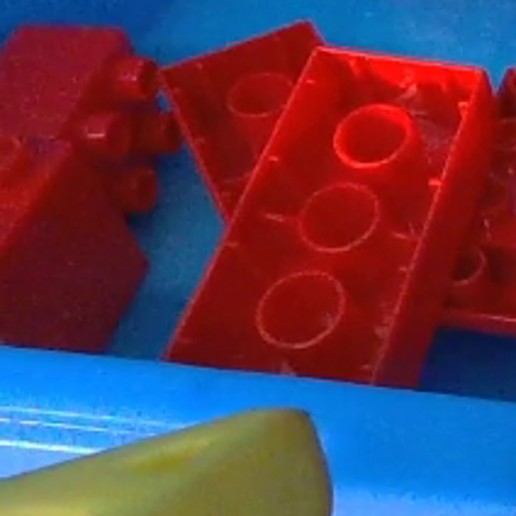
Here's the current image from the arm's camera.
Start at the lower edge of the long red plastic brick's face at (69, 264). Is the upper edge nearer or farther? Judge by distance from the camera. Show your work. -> Normal (right, down, forward): (0.91, 0.07, -0.42)
Result: nearer
